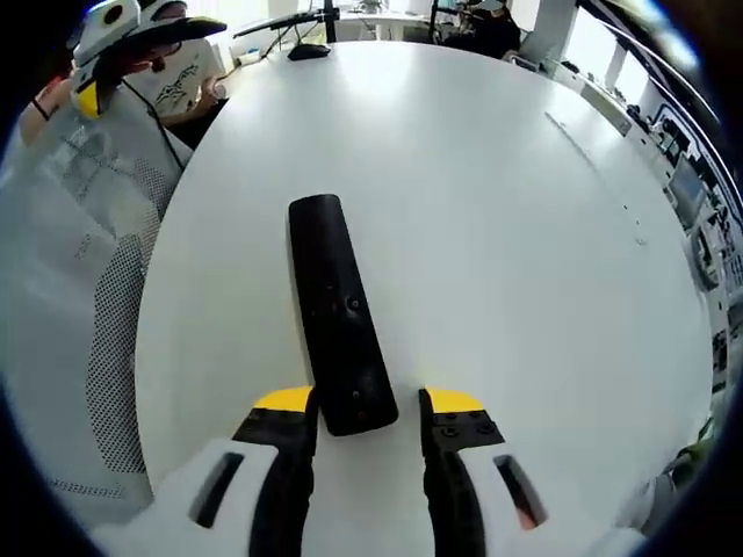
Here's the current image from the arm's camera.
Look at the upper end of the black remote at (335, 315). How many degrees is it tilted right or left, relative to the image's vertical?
left by 13°
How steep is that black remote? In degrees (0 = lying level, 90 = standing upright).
0°
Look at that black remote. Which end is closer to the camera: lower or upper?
lower
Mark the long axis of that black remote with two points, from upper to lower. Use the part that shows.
(312, 196) and (365, 431)
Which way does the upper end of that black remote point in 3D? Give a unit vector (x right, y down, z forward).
x=-0.26, y=-0.88, z=0.40
